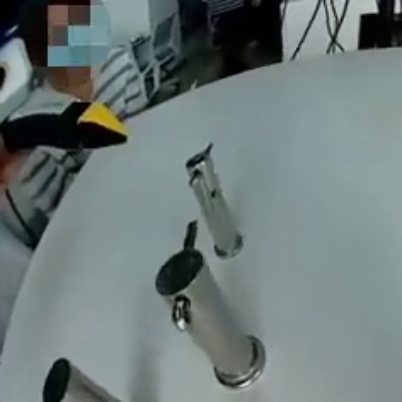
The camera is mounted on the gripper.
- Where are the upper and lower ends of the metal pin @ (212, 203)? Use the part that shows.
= (194, 152) and (233, 254)
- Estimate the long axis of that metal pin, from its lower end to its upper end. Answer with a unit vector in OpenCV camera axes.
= (-0.38, -0.78, -0.51)
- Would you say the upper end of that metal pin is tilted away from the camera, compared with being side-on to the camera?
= no
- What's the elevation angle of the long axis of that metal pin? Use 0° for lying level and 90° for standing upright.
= 89°
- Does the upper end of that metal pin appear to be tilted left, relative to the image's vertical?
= yes
